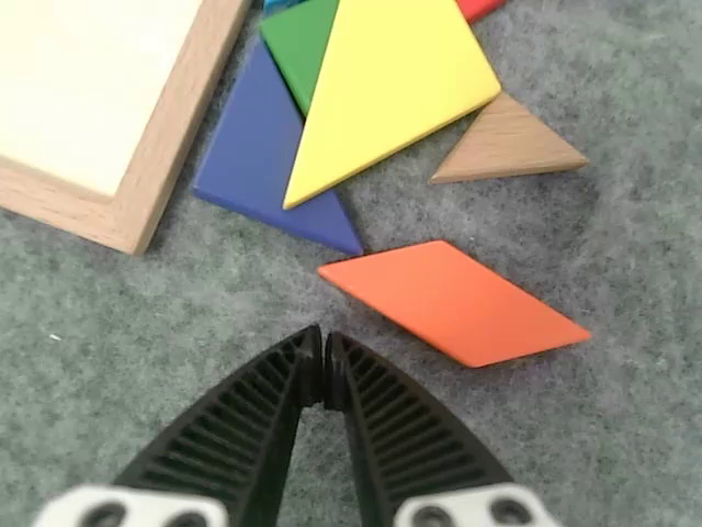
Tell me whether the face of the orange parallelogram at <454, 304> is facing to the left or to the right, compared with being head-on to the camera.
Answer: Right.
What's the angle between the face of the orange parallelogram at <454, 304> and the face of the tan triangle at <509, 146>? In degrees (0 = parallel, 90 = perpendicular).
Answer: 3°.
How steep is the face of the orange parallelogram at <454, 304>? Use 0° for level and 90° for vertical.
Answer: 2°.
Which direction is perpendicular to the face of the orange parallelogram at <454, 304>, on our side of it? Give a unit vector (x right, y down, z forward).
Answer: x=0.07, y=-0.08, z=-0.99
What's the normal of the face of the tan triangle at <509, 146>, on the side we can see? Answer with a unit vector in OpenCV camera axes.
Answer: x=0.12, y=-0.08, z=-0.99
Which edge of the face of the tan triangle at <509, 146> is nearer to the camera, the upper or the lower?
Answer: Lower.
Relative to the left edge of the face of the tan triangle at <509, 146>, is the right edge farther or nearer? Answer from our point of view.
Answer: Farther.
